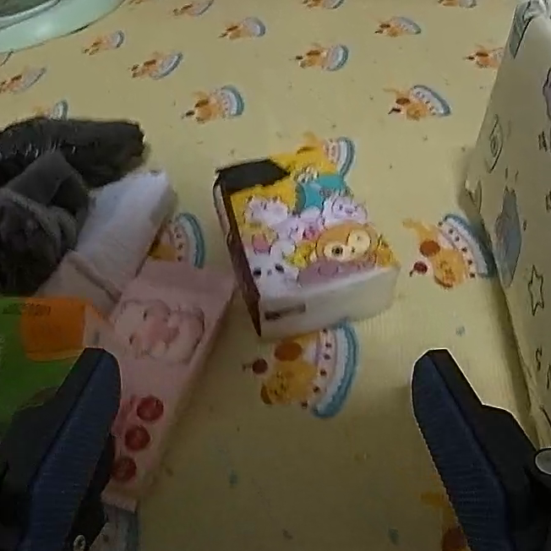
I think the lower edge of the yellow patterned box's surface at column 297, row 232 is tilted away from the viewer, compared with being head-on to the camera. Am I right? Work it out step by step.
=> Normal (right, down, forward): (-0.06, -0.62, -0.78)
Result: No.
